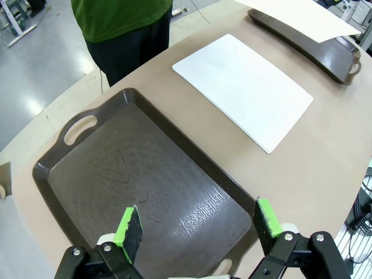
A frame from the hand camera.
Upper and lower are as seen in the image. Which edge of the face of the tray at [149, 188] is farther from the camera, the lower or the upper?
The upper edge
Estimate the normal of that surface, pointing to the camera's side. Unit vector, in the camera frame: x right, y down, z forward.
[0.03, -0.41, -0.91]
